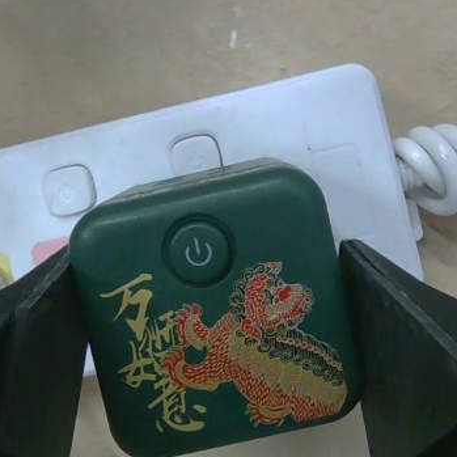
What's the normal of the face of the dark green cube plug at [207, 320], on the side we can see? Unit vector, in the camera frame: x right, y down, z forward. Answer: x=0.01, y=0.09, z=-1.00
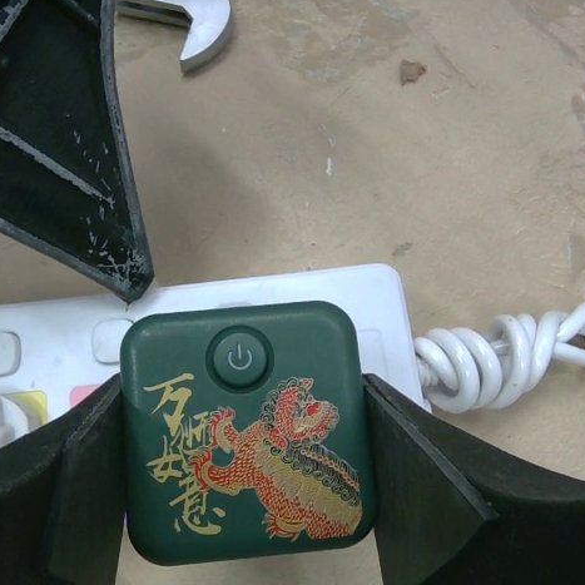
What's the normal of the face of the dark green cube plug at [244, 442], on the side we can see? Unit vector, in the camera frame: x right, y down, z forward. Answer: x=0.08, y=-0.17, z=-0.98
